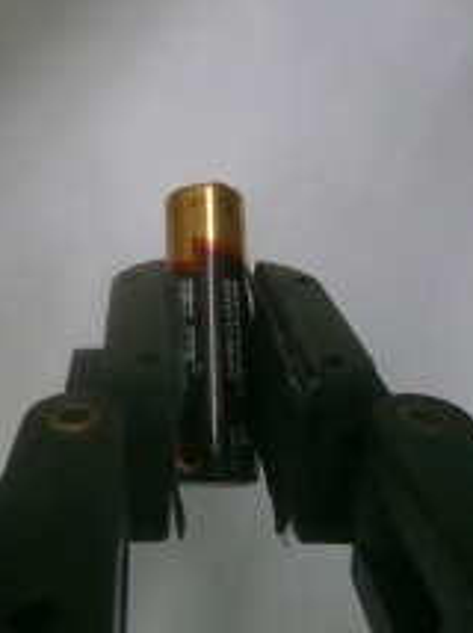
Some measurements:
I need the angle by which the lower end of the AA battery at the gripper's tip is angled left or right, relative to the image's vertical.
Right by 2 deg
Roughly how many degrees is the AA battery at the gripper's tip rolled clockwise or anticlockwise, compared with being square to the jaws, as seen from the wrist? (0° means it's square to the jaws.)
Anticlockwise by 1 deg
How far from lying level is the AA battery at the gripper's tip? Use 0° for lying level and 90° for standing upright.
11 deg
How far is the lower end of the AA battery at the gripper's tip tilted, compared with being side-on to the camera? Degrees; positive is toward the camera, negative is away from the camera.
3
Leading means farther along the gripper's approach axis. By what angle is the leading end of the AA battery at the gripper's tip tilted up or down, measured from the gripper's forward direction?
Up by 64 deg
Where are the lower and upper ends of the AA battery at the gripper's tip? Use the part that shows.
(218,480) and (210,184)
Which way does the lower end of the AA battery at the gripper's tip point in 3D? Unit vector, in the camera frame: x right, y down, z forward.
(0.03, 1.00, -0.08)
